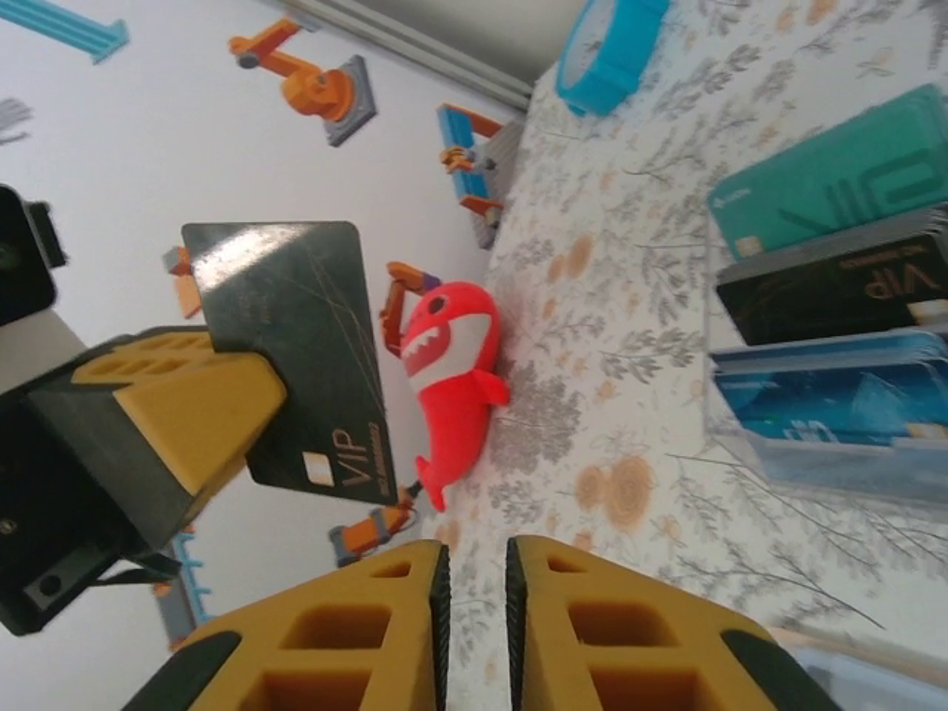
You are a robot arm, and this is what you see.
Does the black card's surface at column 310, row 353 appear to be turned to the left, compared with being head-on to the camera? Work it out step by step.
Normal (right, down, forward): [-0.30, 0.40, -0.87]
Result: yes
